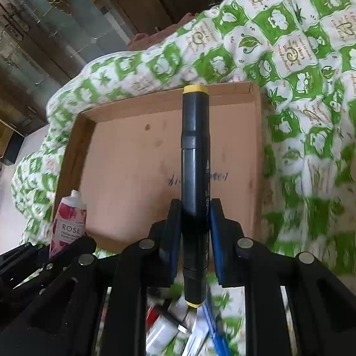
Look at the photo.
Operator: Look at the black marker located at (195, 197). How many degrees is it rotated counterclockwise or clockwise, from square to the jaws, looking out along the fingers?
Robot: 0 degrees
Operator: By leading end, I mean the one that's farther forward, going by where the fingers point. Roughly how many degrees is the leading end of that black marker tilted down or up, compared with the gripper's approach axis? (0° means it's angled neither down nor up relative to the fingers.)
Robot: 75 degrees up
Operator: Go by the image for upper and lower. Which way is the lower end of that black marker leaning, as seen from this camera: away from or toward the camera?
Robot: away
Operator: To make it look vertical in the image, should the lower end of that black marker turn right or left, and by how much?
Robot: 0 degrees
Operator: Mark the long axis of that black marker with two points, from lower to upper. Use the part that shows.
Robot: (195, 307) and (196, 85)
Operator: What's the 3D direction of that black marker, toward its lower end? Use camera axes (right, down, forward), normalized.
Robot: (0.00, 0.99, 0.13)
